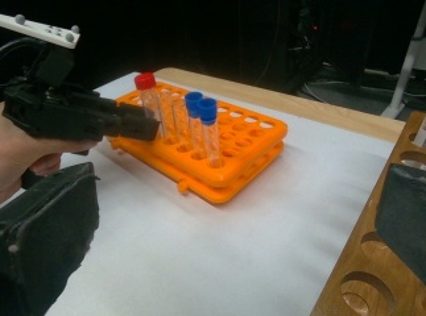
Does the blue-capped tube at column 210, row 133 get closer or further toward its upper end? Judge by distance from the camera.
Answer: Closer.
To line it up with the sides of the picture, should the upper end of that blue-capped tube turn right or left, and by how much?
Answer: Turn it 8° right.
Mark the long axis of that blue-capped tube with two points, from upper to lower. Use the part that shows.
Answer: column 205, row 98 and column 215, row 167
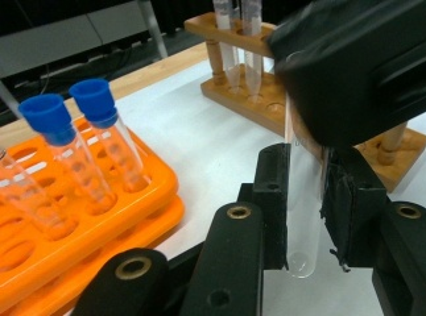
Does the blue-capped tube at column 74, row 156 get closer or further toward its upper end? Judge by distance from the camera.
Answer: Closer.
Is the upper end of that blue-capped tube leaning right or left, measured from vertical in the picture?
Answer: Left.
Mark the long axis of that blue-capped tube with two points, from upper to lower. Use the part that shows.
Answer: column 34, row 97 and column 110, row 209
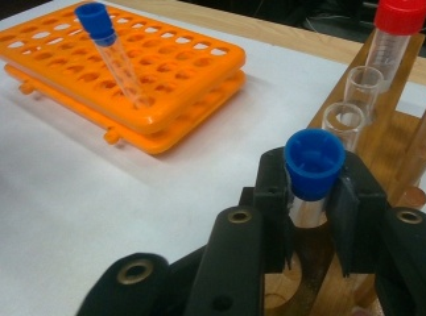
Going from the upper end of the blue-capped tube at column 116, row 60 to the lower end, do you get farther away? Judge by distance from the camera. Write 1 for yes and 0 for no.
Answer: 1
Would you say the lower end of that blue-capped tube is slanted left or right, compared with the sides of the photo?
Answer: Right.
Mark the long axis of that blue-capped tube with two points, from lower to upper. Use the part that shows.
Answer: column 142, row 109 and column 86, row 3
